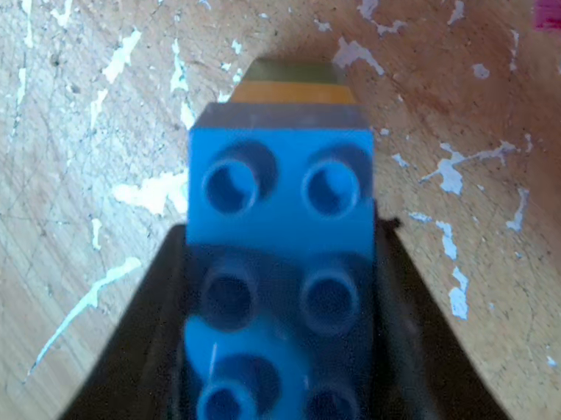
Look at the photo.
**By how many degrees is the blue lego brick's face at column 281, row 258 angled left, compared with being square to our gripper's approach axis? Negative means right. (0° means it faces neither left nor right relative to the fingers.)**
-1

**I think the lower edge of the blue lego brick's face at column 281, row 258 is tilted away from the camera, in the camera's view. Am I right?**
Yes

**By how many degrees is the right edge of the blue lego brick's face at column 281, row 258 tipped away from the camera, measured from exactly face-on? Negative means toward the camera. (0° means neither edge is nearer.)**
0

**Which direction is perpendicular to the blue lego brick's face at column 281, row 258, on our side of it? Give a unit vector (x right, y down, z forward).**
(0.00, 0.31, -0.95)

